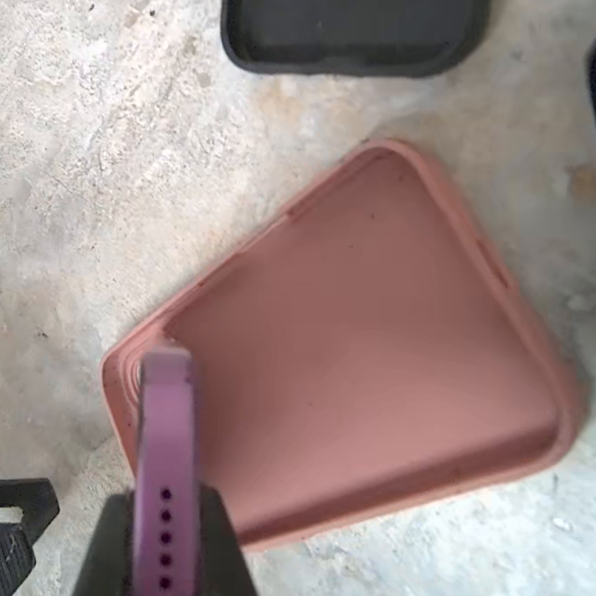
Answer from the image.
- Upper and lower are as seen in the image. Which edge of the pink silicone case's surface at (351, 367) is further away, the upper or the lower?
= Lower
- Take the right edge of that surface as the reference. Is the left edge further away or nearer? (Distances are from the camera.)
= Further away
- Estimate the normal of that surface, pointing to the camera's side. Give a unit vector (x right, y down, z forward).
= (-0.57, 0.15, -0.81)
